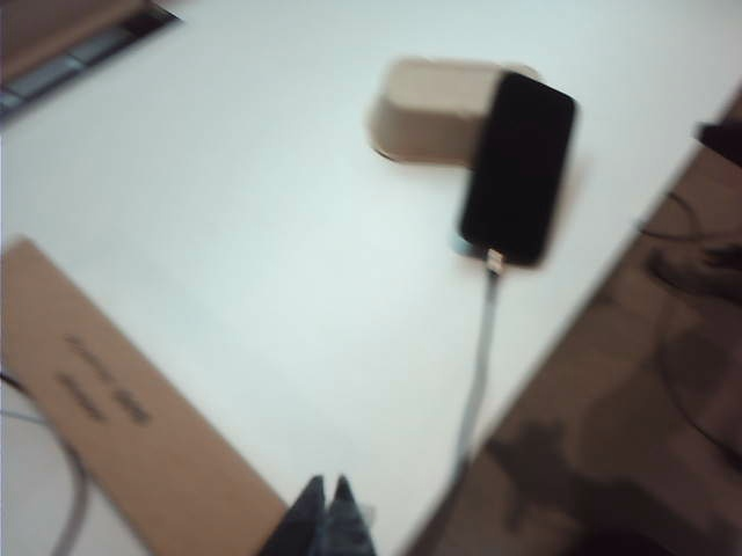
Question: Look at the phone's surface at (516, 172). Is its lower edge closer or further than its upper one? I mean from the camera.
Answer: closer

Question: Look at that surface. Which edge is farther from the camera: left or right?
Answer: right

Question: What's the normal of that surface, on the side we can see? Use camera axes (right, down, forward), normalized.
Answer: [0.16, -0.18, -0.97]

